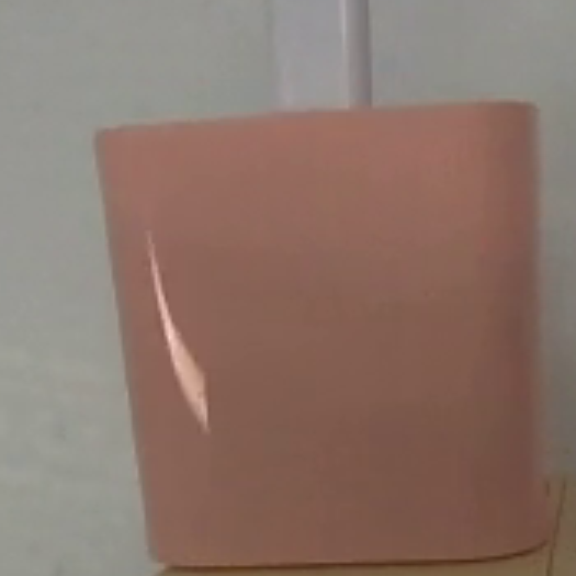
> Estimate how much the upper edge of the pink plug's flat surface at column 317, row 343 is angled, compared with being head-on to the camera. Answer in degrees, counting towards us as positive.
3
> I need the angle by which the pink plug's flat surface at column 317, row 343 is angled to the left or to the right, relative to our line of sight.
11 degrees left
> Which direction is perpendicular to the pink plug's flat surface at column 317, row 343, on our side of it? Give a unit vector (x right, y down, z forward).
[-0.20, 0.00, -0.98]
